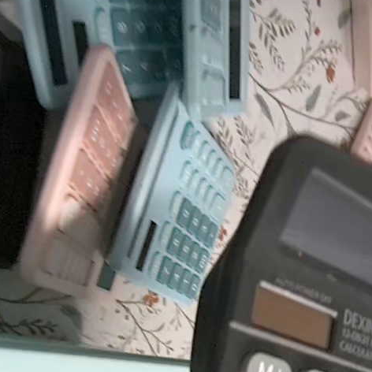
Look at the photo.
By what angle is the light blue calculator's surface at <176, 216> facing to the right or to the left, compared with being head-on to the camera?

57° to the right

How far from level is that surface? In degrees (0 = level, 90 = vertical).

15°

